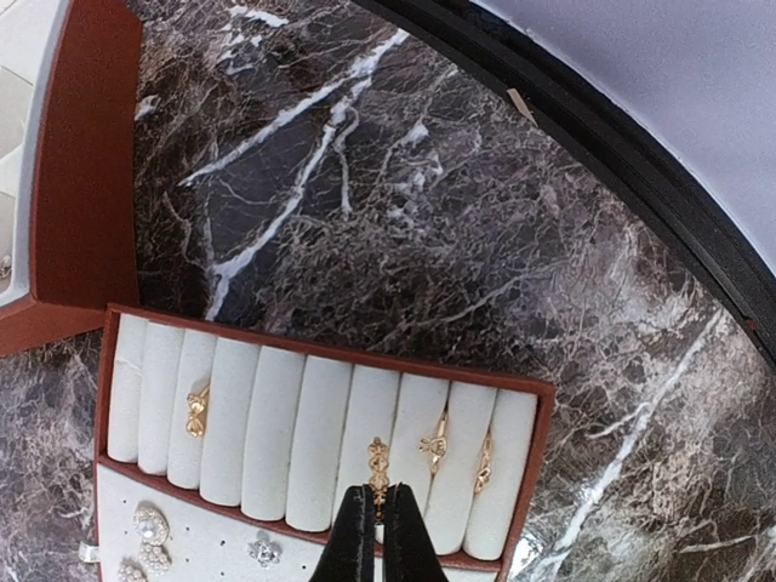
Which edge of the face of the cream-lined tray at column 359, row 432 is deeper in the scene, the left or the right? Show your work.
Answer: Normal (right, down, forward): [-0.08, -0.11, -0.99]
Result: The left edge
